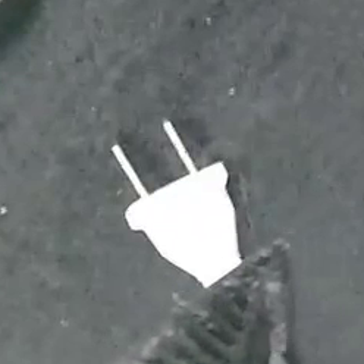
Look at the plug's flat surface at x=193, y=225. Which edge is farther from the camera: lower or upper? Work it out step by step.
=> Normal (right, down, forward): x=-0.08, y=0.26, z=-0.96
Result: Lower
